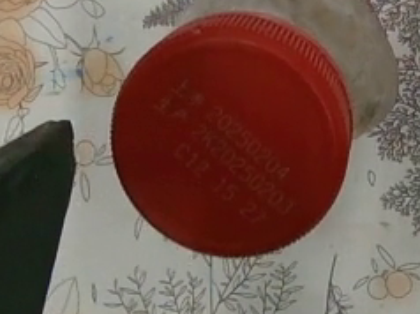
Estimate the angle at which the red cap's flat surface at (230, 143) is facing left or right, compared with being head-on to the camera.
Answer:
left by 9 degrees
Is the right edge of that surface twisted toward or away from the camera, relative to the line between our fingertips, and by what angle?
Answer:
toward by 6 degrees
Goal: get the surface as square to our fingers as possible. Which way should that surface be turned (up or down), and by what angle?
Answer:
turn it down by 43 degrees
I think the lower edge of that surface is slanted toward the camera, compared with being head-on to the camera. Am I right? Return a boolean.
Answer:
false
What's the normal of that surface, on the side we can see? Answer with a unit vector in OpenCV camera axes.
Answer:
x=-0.19, y=0.28, z=-0.94
